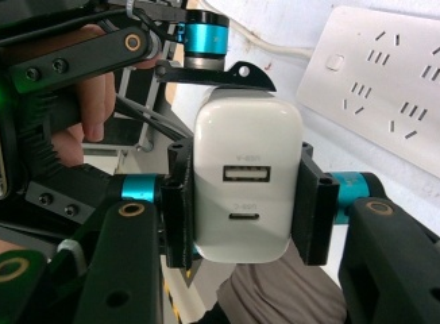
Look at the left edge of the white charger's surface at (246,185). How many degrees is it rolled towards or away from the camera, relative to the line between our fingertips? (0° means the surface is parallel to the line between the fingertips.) 0 deg.
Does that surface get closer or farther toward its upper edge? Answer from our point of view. Closer.
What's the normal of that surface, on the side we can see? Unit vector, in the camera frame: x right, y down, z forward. (0.04, 0.28, -0.96)
